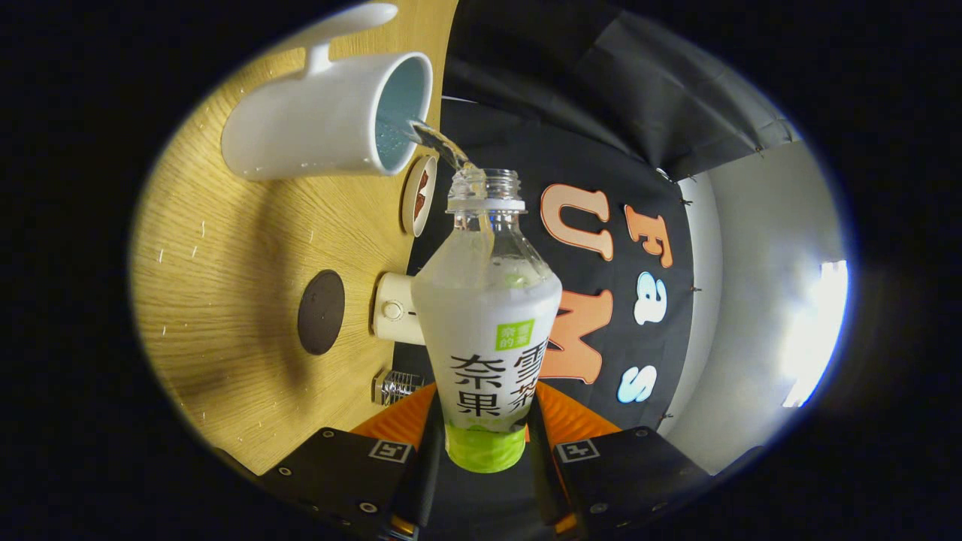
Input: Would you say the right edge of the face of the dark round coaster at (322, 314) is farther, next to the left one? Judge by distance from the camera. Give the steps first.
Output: Normal (right, down, forward): (0.98, 0.18, 0.07)
Result: yes
